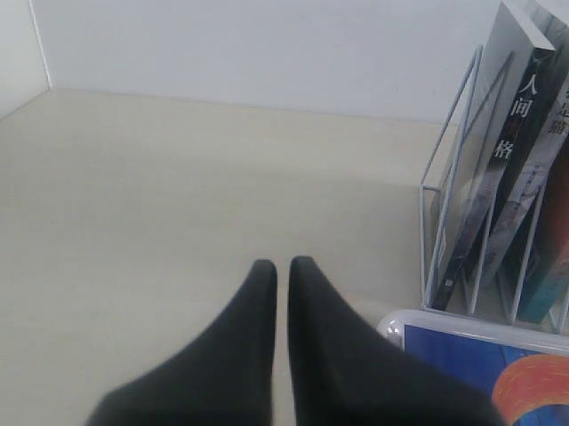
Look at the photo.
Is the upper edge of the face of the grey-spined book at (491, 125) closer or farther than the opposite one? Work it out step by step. Normal (right, down, forward): (-0.96, -0.23, 0.15)
Result: farther
